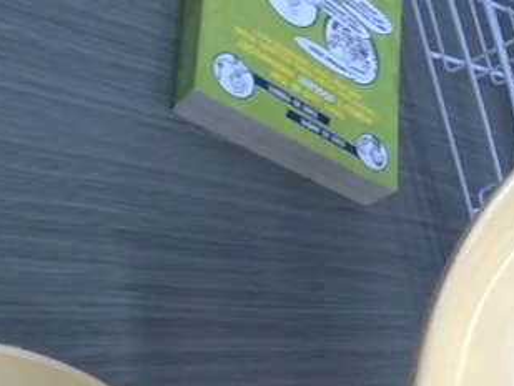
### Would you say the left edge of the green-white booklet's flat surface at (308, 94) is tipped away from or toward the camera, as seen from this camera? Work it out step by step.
Normal (right, down, forward): x=0.54, y=-0.37, z=-0.75
Result: Toward

